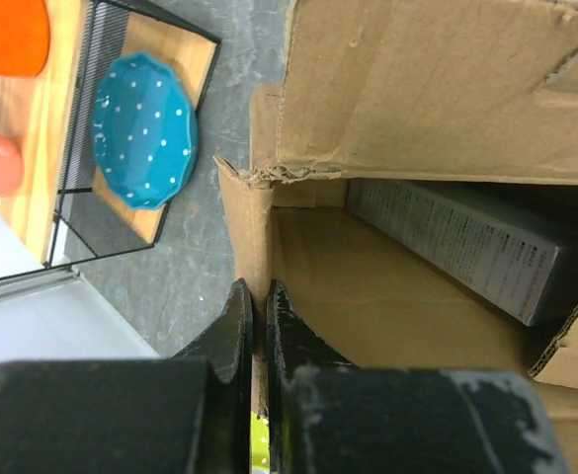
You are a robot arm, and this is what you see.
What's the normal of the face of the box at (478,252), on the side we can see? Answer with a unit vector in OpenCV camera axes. (-0.88, 0.14, -0.45)
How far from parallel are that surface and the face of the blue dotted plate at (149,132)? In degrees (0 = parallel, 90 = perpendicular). 32 degrees.
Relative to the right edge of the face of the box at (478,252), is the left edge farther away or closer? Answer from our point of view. Farther away.
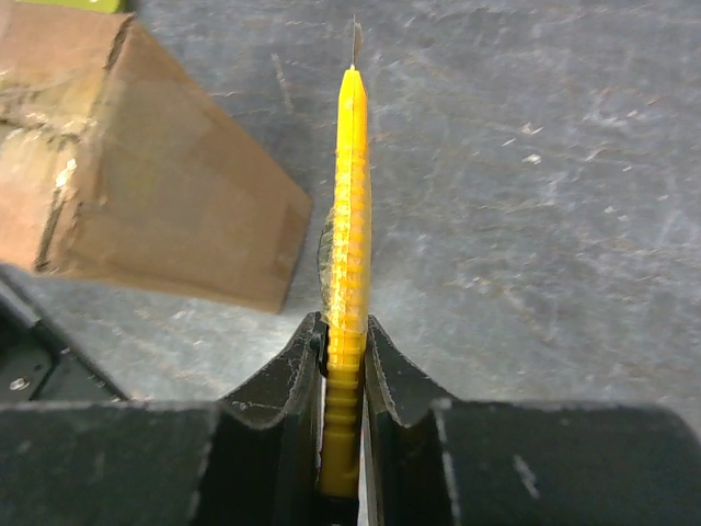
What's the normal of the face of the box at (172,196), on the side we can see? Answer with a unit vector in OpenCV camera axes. (0.93, 0.23, -0.27)
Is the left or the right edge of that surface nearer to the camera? Left.
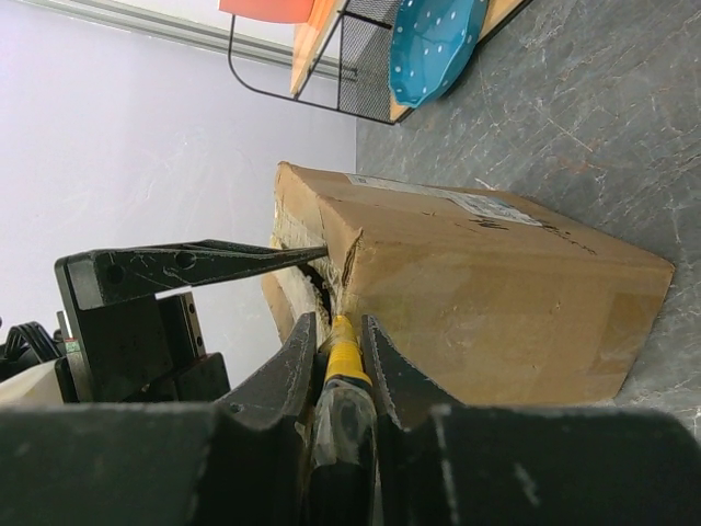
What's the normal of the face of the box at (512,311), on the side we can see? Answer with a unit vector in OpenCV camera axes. (0.34, 0.36, -0.87)
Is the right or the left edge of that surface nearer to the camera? Left.
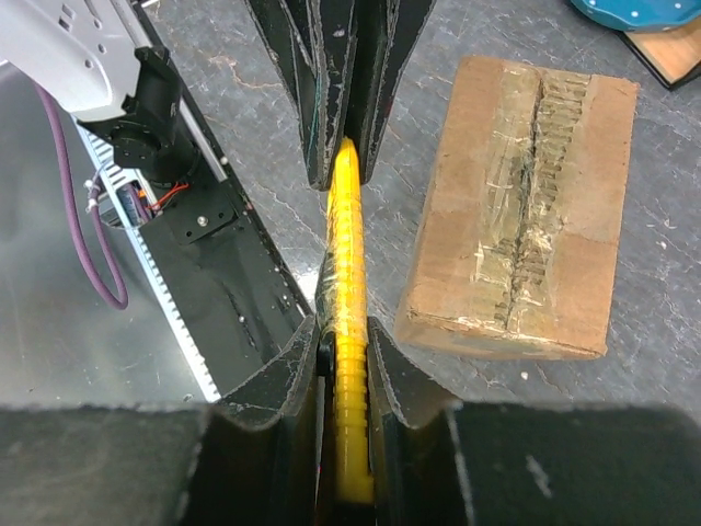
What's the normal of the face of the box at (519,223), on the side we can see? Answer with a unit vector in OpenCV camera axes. (-0.05, -0.24, -0.97)
